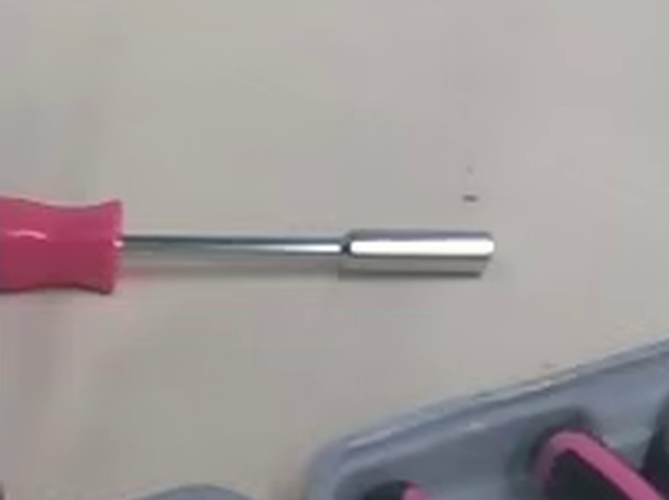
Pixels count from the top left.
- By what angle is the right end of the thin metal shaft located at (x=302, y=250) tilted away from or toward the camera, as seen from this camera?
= toward by 1°
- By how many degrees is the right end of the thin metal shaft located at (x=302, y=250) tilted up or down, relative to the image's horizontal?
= down by 1°
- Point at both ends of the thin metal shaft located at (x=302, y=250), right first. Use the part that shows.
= (x=493, y=253) and (x=123, y=248)
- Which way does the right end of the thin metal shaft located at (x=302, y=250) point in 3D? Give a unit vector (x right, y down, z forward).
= x=1.00, y=0.06, z=0.00
